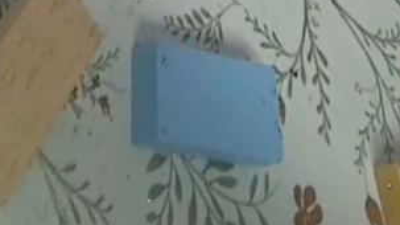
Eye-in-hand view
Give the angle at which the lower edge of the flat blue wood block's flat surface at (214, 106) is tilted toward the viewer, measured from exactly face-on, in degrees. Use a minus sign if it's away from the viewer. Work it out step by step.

Normal (right, down, forward): x=0.66, y=-0.13, z=-0.74
Result: 11

